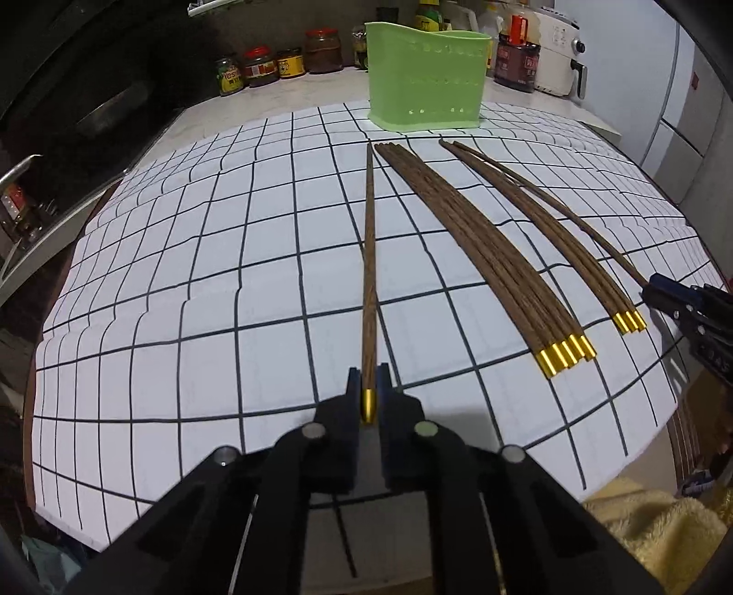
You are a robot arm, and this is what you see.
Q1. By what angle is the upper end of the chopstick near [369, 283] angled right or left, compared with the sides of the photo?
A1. 0°

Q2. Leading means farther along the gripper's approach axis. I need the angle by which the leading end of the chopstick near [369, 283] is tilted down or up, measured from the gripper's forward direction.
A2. 42° up

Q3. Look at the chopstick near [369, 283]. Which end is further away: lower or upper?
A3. Upper

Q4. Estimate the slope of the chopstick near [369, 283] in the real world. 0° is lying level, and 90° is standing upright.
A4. 1°

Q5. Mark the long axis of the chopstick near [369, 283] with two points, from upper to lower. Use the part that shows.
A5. [370, 143] and [368, 424]

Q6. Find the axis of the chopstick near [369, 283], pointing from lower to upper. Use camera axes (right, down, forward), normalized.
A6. [0.01, -0.82, 0.57]

